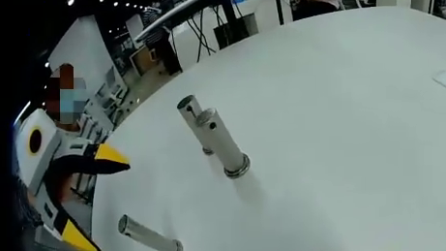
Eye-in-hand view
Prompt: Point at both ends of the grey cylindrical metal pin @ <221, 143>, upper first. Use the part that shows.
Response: <202, 112> and <243, 174>

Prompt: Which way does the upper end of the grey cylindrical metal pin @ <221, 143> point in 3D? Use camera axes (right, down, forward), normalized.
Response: (-0.44, -0.71, -0.54)

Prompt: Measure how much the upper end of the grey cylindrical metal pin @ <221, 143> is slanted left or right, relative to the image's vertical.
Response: left by 34 deg

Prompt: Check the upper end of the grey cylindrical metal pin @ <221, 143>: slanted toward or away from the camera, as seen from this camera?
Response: toward

